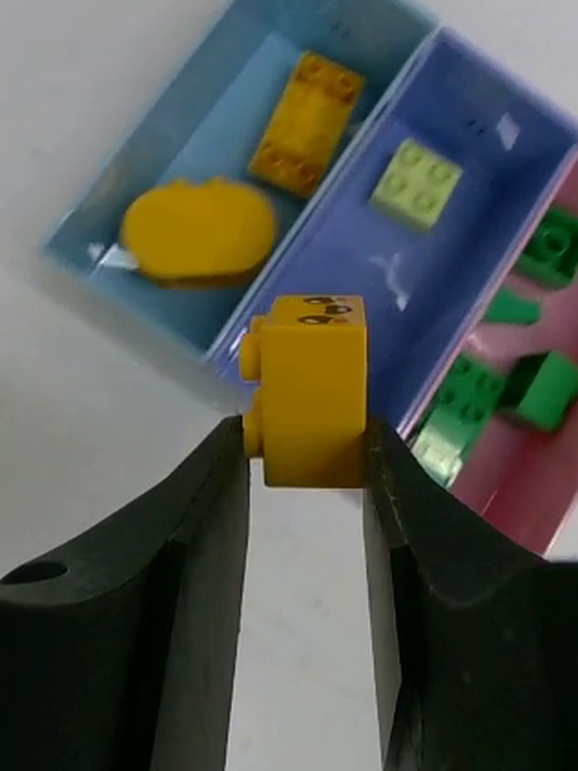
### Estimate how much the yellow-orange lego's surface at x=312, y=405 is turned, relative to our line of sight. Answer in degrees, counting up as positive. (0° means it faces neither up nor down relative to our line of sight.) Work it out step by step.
Normal (right, down, forward): [-0.04, 0.08, -1.00]
Result: -6

